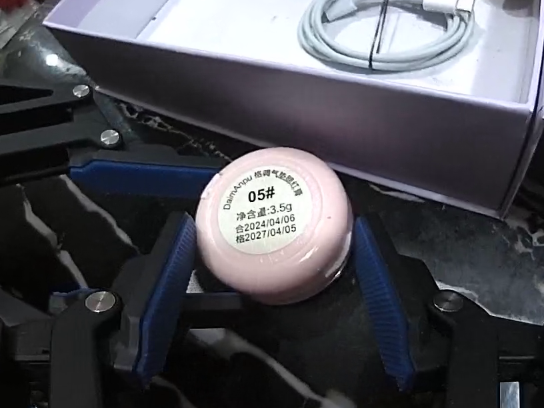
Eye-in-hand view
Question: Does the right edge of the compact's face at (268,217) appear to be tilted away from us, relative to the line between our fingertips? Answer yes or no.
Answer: no

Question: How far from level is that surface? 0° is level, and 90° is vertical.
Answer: 3 degrees

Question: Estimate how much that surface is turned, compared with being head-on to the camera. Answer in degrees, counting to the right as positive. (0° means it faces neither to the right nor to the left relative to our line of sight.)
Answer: -18

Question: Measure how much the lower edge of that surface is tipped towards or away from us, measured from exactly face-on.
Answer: 23 degrees towards us

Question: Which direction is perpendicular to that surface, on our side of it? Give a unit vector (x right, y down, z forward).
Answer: (-0.28, -0.40, -0.87)

